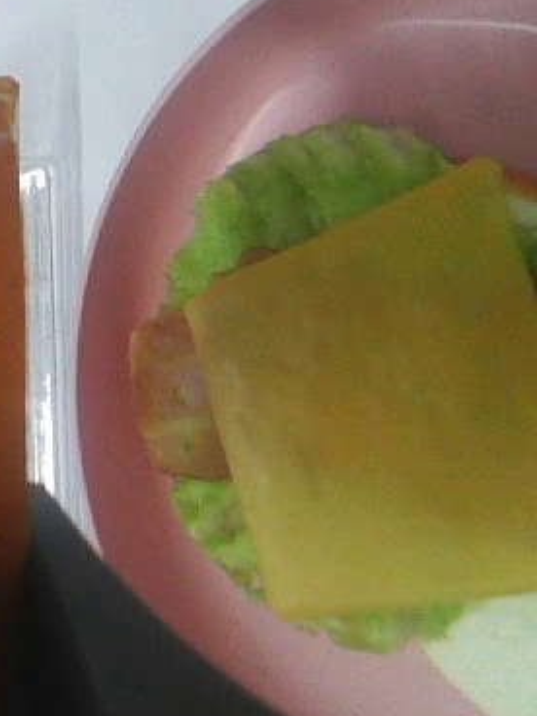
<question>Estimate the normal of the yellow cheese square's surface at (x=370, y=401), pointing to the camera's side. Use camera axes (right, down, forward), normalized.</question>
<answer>(-0.65, 0.05, -0.76)</answer>
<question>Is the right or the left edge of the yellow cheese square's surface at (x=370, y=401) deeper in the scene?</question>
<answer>left</answer>
